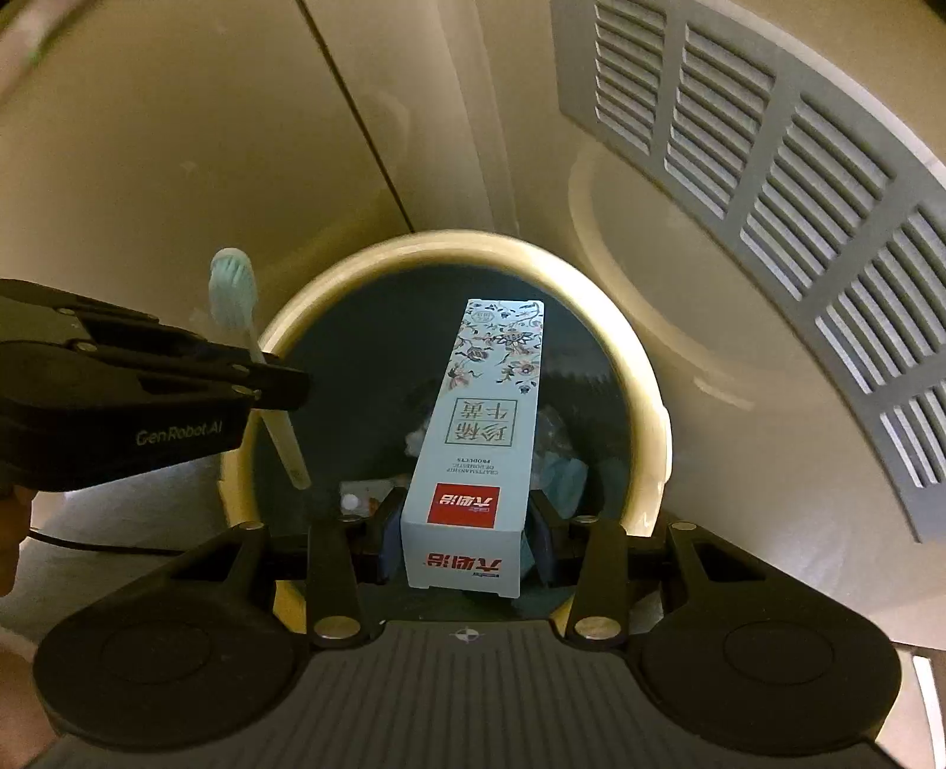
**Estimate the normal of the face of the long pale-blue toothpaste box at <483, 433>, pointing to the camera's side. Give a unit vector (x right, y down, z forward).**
x=-0.08, y=-0.75, z=-0.66

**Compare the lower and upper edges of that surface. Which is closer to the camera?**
the lower edge

